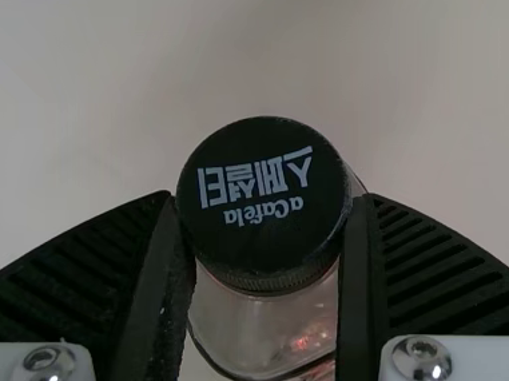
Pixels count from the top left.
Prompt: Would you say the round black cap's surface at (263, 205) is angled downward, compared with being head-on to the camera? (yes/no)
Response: No.

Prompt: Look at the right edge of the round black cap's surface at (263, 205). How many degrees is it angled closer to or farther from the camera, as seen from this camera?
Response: 6 degrees closer.

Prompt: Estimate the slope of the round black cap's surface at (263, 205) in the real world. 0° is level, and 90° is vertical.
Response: 3 degrees.

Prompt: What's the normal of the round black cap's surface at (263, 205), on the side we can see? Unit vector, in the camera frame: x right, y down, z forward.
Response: (-0.12, -0.44, -0.89)

